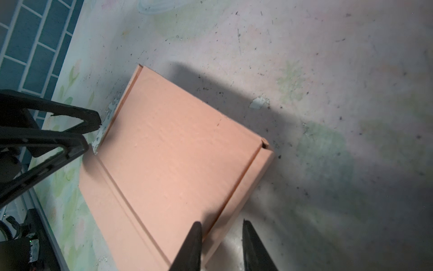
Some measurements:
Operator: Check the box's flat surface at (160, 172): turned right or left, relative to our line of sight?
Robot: Left
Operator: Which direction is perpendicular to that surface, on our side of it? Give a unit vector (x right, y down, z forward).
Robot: x=-0.46, y=-0.22, z=-0.86
